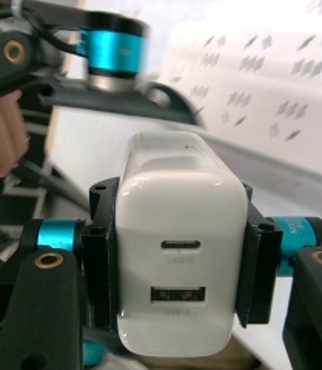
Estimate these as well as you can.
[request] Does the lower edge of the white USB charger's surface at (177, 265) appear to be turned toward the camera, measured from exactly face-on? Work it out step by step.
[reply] Normal (right, down, forward): (0.06, 0.28, -0.96)
Result: nope
